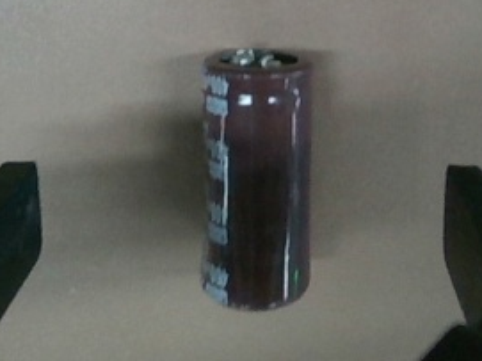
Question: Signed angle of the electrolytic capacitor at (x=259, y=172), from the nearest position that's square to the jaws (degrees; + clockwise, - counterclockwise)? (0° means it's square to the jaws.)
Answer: 0

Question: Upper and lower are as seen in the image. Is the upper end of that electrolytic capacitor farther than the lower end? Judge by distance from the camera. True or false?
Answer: false

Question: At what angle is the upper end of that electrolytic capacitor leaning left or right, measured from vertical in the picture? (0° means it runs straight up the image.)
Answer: 1° left

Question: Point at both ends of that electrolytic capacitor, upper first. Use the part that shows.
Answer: (x=257, y=50) and (x=261, y=308)

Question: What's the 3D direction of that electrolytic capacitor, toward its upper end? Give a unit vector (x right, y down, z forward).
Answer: x=-0.02, y=-0.93, z=-0.37

